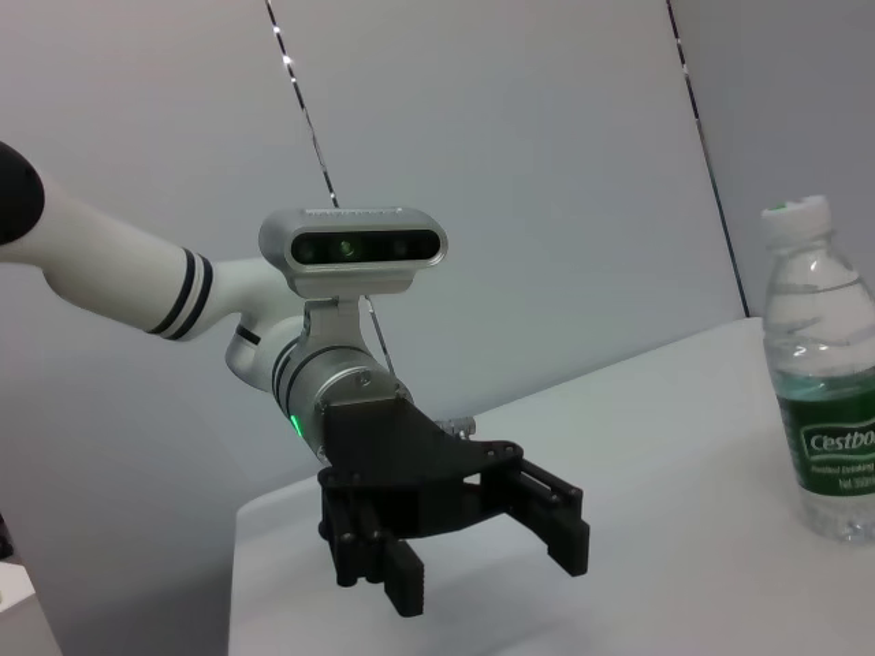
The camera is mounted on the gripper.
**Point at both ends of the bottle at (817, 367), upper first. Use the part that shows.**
(800, 198) and (834, 542)

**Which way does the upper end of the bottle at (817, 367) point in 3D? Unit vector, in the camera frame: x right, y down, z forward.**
x=-0.14, y=-0.98, z=-0.10

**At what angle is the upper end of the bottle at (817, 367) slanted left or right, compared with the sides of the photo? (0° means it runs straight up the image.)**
6 degrees left

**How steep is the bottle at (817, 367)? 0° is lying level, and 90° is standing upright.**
80 degrees

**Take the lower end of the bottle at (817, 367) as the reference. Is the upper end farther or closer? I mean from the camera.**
closer

